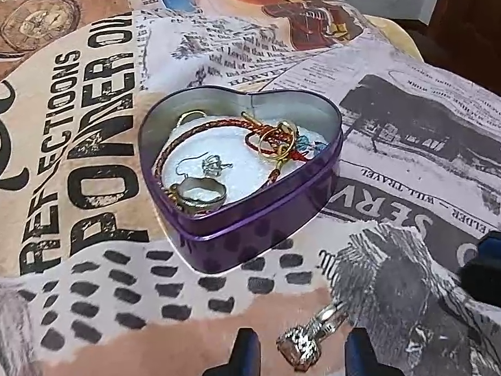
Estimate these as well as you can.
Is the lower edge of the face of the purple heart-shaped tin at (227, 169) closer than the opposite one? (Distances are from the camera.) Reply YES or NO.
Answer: YES
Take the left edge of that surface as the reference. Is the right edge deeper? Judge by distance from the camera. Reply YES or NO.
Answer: NO
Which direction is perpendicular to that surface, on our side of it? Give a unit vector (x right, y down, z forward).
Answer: x=-0.13, y=-0.68, z=-0.72
